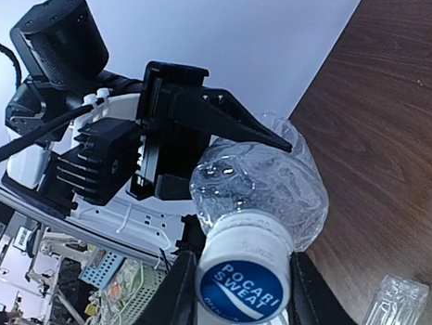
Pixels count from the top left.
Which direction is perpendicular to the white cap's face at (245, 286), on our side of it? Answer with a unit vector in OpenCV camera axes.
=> x=-0.19, y=0.20, z=-0.96
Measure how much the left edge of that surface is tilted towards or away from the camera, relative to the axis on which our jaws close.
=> Away from the camera by 6°
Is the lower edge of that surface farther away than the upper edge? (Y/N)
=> Y
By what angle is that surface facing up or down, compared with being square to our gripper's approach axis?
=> Up by 23°
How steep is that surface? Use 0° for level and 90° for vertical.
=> 62°
